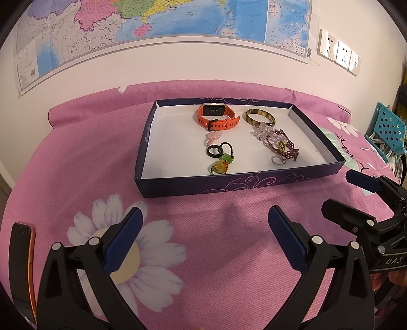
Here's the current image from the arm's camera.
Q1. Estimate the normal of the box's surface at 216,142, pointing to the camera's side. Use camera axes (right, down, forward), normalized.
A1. (0.05, -0.67, -0.74)

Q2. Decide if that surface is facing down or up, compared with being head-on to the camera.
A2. Up.

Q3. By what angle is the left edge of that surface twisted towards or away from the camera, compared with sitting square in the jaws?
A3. Towards by 2°.

